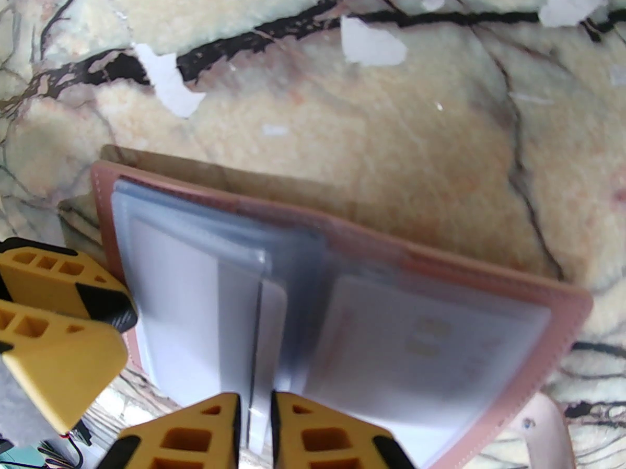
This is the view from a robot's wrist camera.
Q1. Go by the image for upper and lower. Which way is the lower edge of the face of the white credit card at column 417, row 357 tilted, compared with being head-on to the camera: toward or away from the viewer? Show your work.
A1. Normal (right, down, forward): [-0.31, 0.36, -0.88]
Result: Away from the viewer

